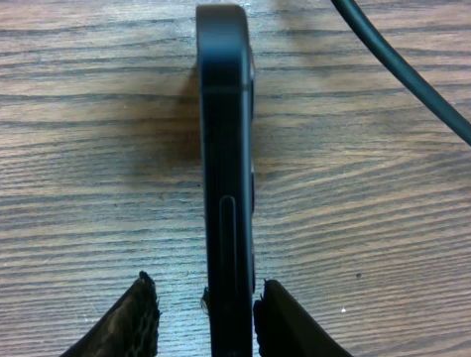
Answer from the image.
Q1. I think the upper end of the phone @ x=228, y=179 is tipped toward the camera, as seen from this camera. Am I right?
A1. yes

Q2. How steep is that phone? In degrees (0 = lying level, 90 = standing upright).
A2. 5 degrees

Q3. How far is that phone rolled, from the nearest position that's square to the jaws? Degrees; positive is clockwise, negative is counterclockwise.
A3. -3

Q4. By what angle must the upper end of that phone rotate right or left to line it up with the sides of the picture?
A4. turn it 2 degrees right

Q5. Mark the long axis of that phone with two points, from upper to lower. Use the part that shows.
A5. x=221, y=4 and x=234, y=356

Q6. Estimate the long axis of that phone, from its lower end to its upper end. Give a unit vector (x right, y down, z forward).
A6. x=-0.03, y=-0.98, z=-0.19

